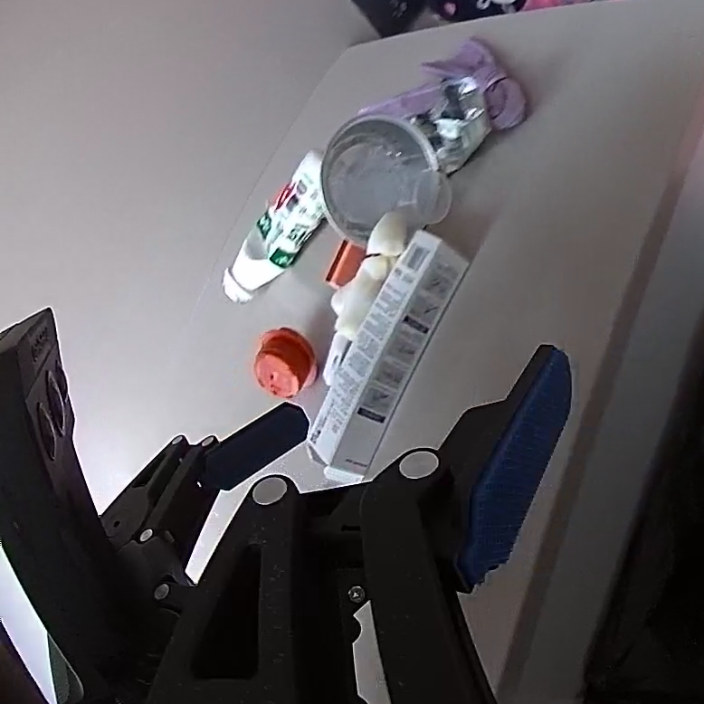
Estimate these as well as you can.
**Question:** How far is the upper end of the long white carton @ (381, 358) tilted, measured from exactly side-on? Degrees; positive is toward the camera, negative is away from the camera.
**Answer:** 8

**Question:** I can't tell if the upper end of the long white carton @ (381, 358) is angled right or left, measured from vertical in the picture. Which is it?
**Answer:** Right.

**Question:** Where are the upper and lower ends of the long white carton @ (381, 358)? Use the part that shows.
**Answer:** (446, 243) and (326, 476)

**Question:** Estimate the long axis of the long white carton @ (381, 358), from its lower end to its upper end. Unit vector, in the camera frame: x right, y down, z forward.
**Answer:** x=0.50, y=-0.85, z=-0.15

